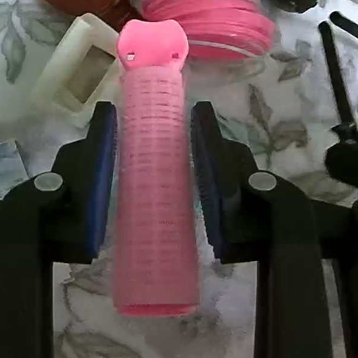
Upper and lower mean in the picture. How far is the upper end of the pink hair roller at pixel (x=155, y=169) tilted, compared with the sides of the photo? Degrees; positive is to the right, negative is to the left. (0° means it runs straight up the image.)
0
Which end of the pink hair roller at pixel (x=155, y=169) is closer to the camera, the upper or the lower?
the lower end
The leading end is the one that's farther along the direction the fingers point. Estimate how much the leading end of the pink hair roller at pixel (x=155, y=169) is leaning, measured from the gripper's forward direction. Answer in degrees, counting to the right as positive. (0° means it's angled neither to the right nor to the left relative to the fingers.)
1
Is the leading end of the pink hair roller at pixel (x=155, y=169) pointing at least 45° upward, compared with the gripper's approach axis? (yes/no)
no
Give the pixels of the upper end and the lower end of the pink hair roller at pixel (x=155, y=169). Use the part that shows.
(x=155, y=19) and (x=154, y=316)
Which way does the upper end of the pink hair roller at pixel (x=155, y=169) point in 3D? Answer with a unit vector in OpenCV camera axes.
[-0.03, -0.93, 0.36]
